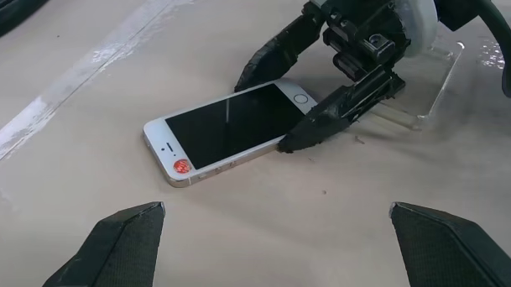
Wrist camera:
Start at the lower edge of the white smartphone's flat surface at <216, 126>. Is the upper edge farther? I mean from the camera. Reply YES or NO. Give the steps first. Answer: Normal (right, down, forward): x=0.05, y=-0.70, z=-0.71
Result: YES
